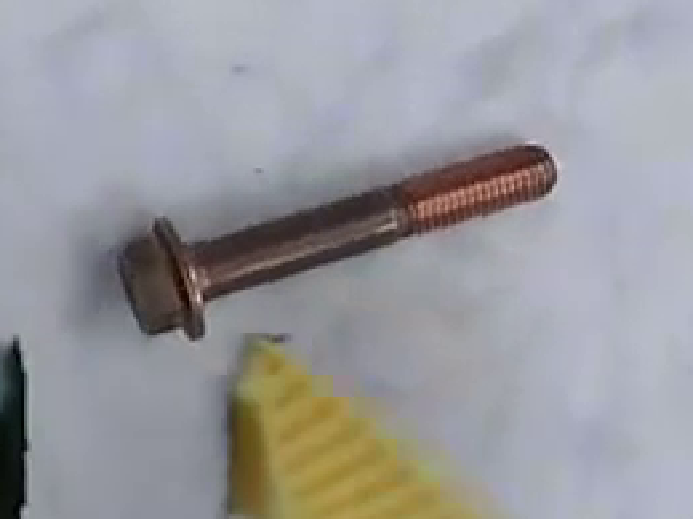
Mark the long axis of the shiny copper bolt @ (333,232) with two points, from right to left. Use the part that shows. (554,162) and (127,298)
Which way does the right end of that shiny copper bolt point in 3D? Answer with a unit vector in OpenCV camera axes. (0.90, -0.31, 0.31)
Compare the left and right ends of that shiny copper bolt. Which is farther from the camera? the right end
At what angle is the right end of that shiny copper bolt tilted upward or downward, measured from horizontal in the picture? upward by 18°
